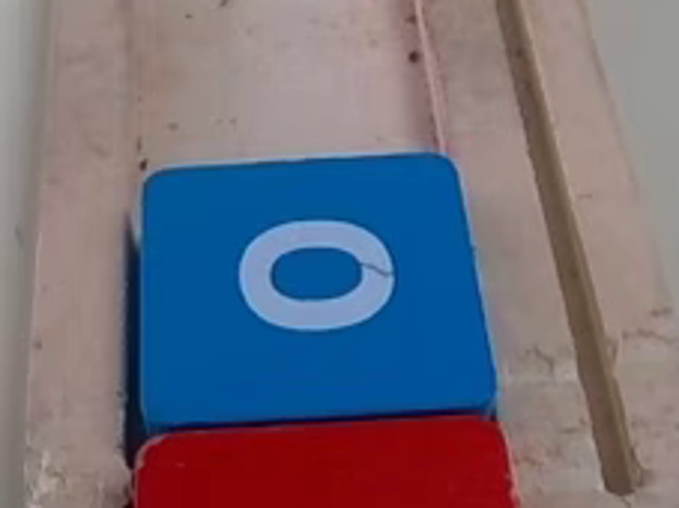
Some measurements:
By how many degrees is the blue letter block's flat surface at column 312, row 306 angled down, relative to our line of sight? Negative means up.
-41
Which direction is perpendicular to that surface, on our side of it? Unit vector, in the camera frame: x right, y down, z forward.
[0.00, -0.69, -0.73]
